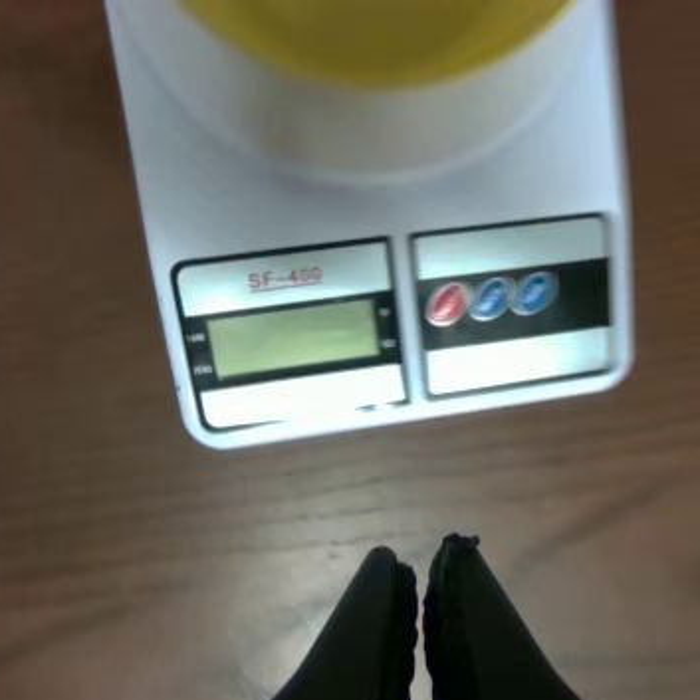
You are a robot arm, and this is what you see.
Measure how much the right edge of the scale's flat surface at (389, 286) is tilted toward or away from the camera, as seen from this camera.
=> 6° away
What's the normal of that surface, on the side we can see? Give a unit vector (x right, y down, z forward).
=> [0.04, 0.20, -0.98]
